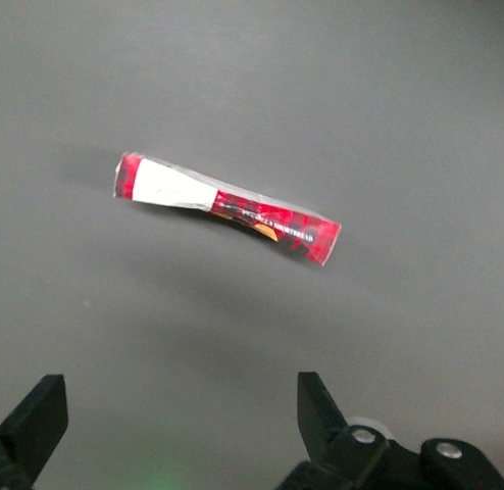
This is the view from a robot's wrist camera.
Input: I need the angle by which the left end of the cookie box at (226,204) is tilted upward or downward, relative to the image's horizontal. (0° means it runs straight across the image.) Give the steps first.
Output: Ends: left (116,167); right (336,241)
Result: up by 18°
